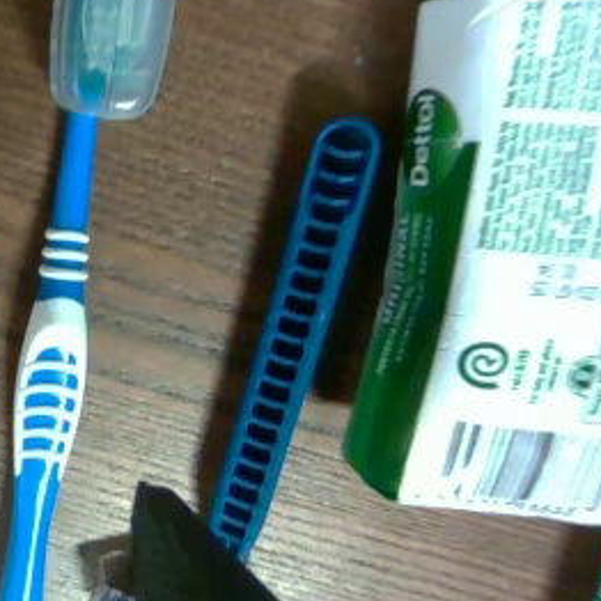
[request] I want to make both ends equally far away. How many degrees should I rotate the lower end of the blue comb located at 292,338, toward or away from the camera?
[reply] turn it toward the camera by 13°
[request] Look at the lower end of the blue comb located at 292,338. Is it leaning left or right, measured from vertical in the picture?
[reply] left
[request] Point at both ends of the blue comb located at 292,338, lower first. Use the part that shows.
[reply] 225,552 and 359,119
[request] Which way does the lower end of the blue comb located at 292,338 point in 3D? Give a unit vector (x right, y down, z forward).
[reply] [-0.27, 0.95, 0.16]
